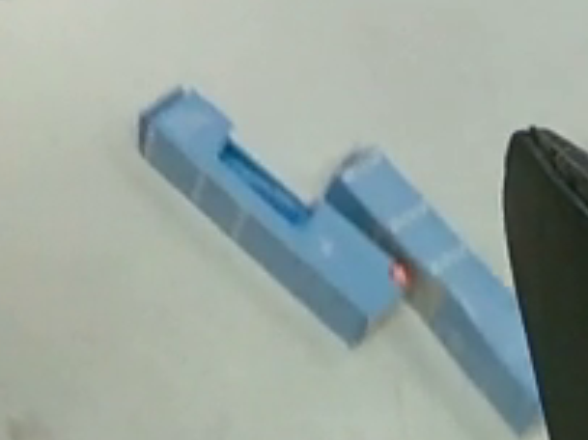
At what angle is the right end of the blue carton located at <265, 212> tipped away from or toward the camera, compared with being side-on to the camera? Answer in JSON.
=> {"direction": "toward", "degrees": 16}
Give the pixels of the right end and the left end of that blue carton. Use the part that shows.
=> <386, 319> and <148, 108>
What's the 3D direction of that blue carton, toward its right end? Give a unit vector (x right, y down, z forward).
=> (0.73, 0.64, -0.24)
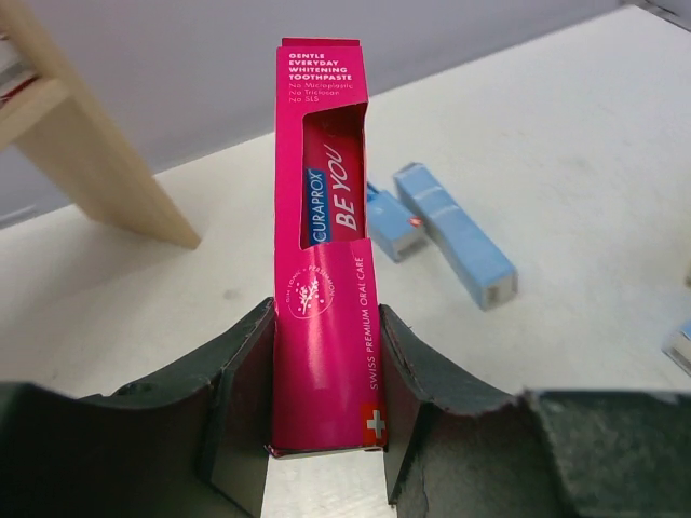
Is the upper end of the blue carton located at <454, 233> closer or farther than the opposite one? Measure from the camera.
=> Farther
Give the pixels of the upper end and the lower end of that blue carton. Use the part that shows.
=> <403, 167> and <506, 302>
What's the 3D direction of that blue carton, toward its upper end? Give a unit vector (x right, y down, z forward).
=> (-0.36, -0.71, 0.61)
